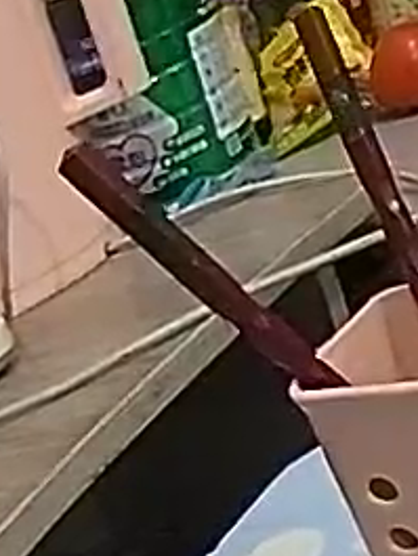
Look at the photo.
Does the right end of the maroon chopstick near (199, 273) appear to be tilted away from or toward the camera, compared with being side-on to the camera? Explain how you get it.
Ends: right (337, 394); left (65, 150)
Axis, left to right (right, down, forward): x=0.74, y=0.63, z=0.22
Result: away from the camera
